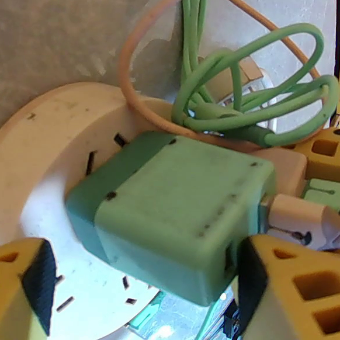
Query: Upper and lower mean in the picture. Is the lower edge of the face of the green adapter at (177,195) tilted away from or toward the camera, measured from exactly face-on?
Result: toward the camera
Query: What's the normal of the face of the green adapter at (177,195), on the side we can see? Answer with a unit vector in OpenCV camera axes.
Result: (-0.10, -0.75, -0.66)
